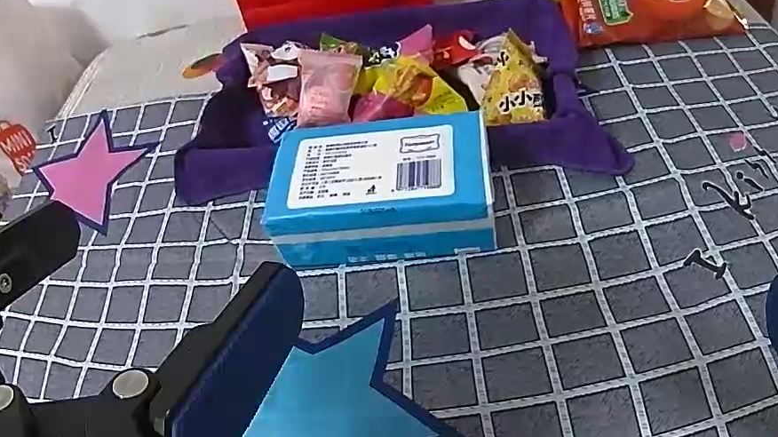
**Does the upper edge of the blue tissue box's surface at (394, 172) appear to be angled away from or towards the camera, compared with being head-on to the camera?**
Away.

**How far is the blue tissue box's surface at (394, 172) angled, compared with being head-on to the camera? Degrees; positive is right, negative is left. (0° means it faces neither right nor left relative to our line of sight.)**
-16

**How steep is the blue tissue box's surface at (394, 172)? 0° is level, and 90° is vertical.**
4°.

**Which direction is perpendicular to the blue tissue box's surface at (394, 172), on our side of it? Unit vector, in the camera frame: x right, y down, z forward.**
[-0.22, -0.58, -0.79]

